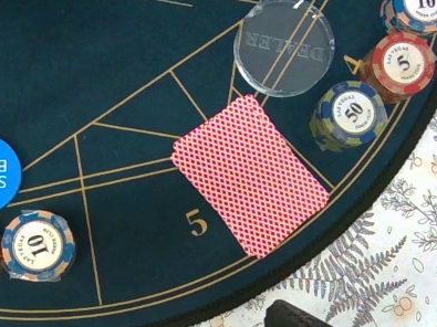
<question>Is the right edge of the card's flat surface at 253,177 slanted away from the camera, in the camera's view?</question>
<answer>yes</answer>
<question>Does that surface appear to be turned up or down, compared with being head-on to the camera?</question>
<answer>up</answer>
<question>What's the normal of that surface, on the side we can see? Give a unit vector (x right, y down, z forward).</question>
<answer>(0.21, -0.23, -0.95)</answer>
